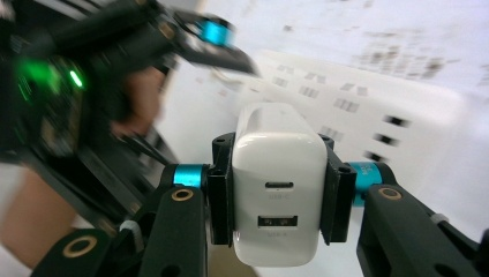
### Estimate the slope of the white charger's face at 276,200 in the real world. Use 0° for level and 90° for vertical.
57 deg

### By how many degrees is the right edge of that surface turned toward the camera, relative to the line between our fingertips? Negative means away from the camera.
1

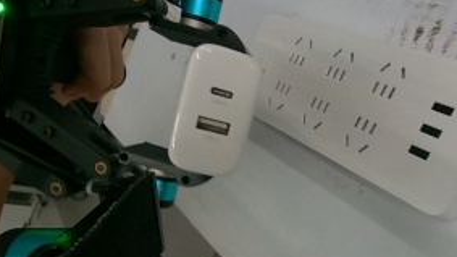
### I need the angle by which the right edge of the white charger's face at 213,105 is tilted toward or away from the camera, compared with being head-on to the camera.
2 deg away from the camera

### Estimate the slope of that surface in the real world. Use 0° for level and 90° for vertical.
57 deg

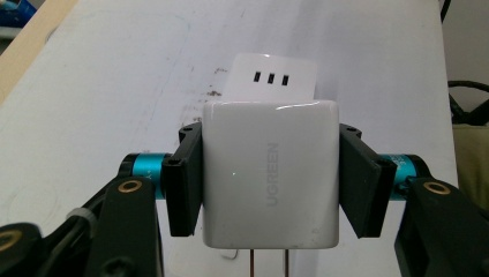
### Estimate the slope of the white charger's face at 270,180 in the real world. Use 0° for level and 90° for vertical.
27 deg

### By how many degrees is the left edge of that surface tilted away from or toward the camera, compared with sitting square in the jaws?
3 deg away from the camera

